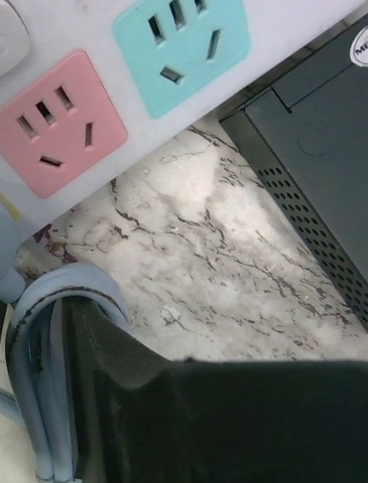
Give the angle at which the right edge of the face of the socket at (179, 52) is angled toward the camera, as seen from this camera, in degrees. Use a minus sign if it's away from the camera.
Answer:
-33
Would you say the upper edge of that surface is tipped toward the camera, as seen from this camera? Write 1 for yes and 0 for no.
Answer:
1
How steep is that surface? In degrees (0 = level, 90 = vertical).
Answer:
41°
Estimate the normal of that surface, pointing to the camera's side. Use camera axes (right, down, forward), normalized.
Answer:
[0.51, 0.61, -0.60]
